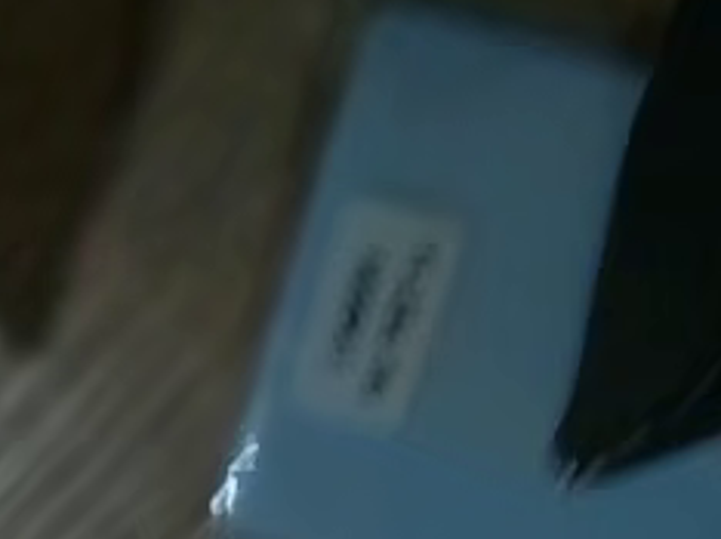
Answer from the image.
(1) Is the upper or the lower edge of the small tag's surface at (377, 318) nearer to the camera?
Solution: The upper edge.
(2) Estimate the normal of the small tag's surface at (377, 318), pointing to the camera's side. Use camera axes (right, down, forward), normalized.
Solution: x=-0.10, y=0.19, z=-0.98
